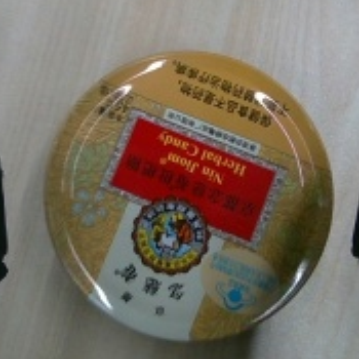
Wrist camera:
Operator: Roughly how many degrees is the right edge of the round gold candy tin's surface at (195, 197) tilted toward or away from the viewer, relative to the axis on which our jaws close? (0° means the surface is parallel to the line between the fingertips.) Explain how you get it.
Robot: Normal (right, down, forward): x=0.09, y=-0.05, z=-0.99
Line between the fingertips: x=1.00, y=0.00, z=0.08
Result: 0 degrees
